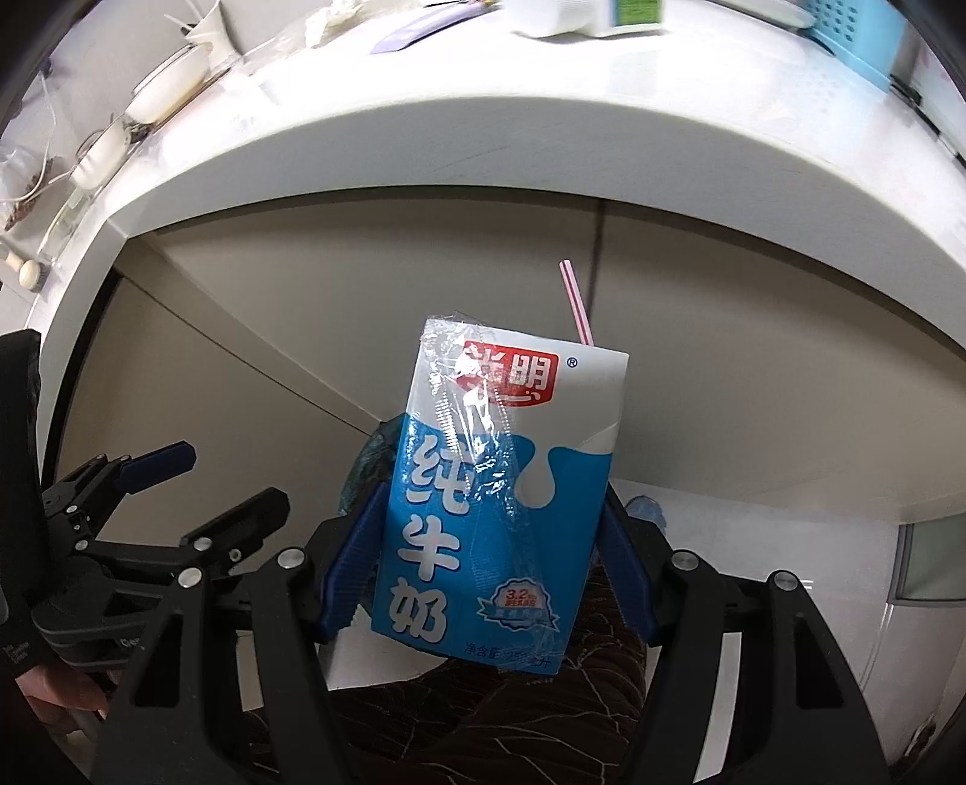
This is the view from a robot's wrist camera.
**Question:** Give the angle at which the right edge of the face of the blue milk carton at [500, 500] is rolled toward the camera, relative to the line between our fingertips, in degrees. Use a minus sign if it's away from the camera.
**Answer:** 5

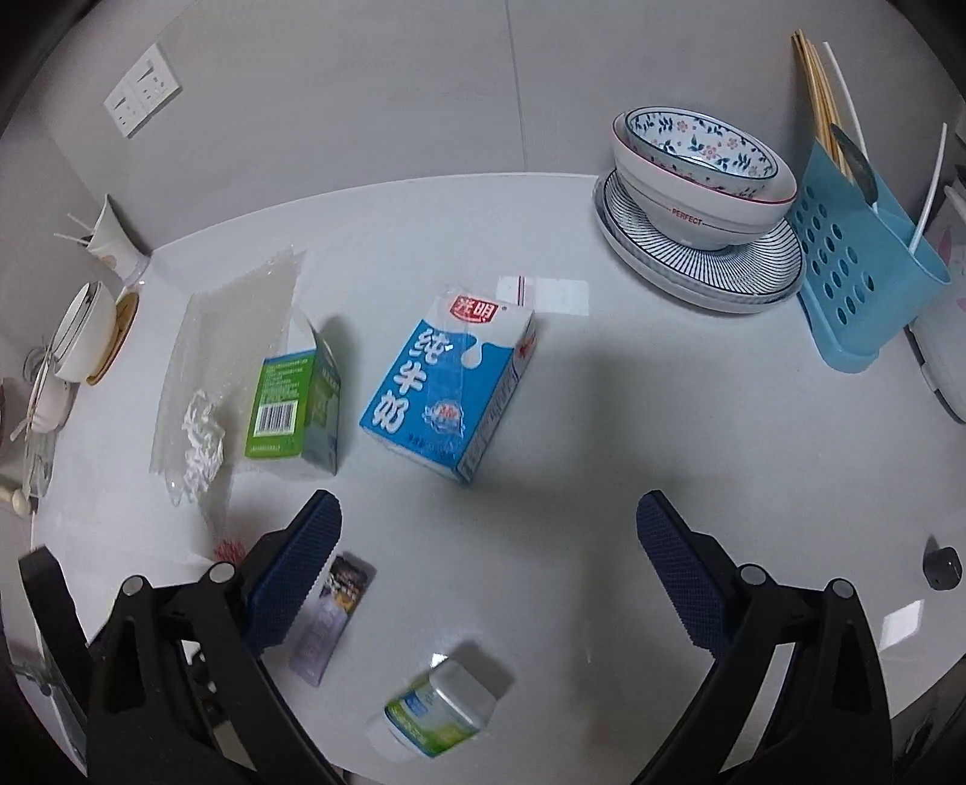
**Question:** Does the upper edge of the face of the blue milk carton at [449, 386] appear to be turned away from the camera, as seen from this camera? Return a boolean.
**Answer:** true

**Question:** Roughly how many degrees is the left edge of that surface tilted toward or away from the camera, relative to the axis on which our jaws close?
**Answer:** 6 degrees away from the camera

